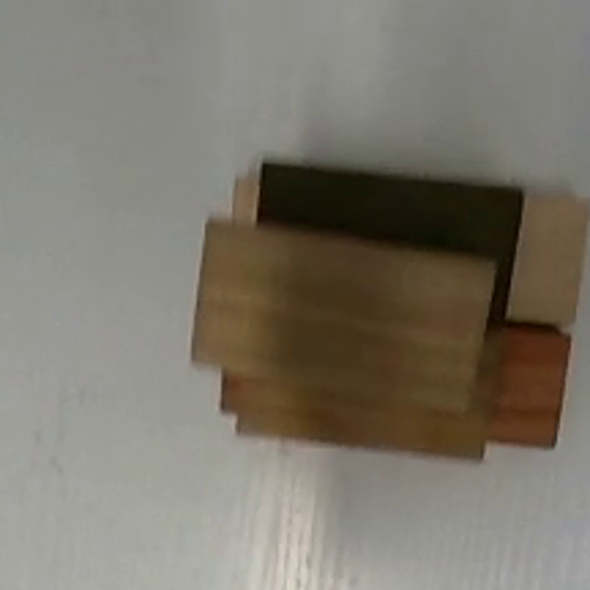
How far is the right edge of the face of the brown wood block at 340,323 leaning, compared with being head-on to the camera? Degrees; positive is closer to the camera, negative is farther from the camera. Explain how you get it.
Normal (right, down, forward): (-0.13, 0.02, -0.99)
Result: 5
